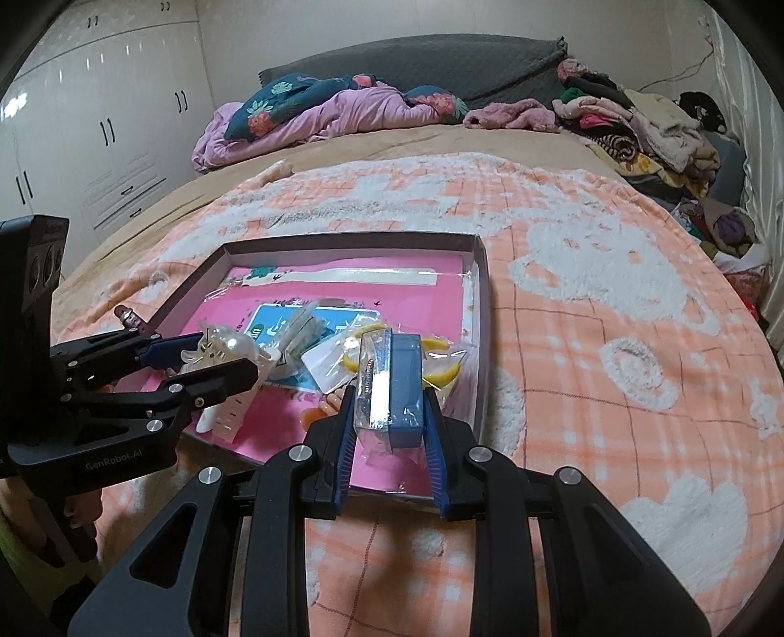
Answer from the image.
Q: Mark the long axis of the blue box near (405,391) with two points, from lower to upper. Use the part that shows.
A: (405,448) and (404,333)
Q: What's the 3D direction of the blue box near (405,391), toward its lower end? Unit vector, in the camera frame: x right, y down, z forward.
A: x=-0.01, y=0.79, z=-0.61
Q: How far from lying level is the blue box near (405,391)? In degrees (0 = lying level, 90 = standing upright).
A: 10 degrees
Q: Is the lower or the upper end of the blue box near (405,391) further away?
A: upper
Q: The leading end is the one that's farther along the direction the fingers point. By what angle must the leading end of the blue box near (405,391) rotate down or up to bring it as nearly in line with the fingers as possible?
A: turn it 38 degrees down
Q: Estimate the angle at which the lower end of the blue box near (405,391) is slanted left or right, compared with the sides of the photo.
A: 1 degree right
